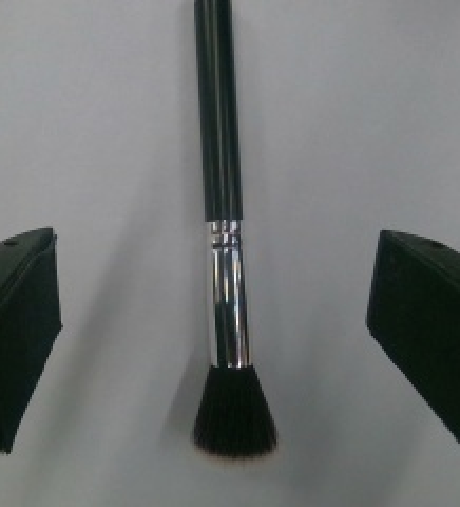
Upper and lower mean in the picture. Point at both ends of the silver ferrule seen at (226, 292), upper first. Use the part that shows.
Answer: (223, 220) and (230, 366)
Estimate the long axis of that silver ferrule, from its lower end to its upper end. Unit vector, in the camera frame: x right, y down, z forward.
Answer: (-0.05, -1.00, 0.05)
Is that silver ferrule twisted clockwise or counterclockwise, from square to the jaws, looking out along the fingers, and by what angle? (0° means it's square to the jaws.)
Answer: counterclockwise by 2 degrees
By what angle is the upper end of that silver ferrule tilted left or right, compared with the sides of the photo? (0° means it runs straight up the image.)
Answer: left by 3 degrees
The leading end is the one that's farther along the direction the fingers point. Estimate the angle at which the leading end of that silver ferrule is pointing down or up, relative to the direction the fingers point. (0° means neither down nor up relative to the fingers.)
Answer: up by 69 degrees
